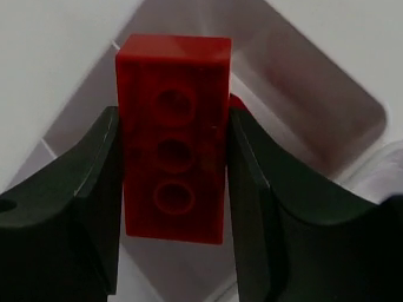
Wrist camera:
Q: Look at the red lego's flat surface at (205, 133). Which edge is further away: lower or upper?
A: Lower.
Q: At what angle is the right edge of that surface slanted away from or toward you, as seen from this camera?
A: 5 degrees toward.
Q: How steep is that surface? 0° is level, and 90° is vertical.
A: 40 degrees.
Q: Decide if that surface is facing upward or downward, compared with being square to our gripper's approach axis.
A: Up.
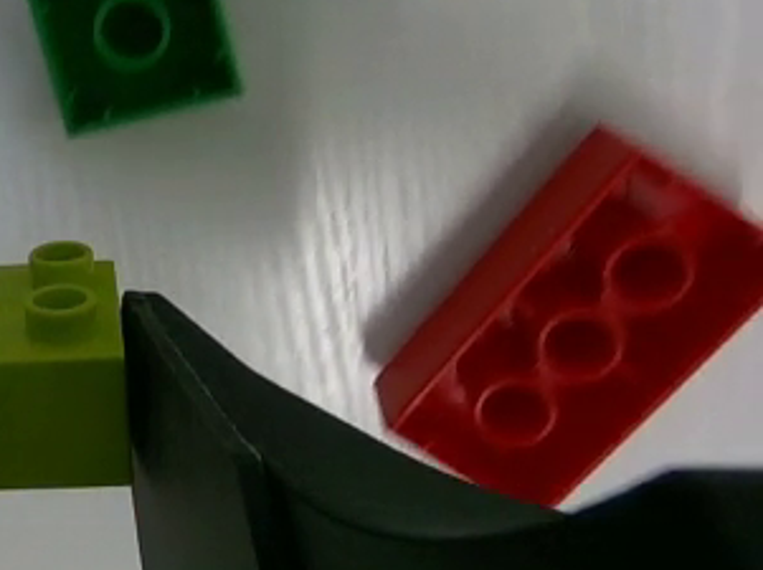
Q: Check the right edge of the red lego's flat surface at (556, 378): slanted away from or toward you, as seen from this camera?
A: Away.
